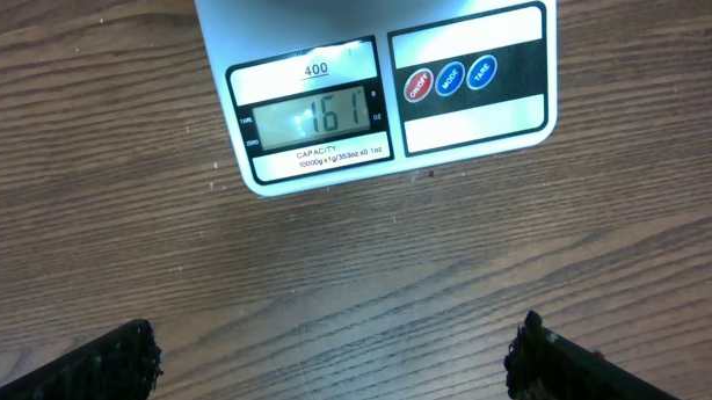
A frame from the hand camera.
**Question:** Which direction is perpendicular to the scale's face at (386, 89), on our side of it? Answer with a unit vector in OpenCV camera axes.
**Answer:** x=0.04, y=0.29, z=-0.96

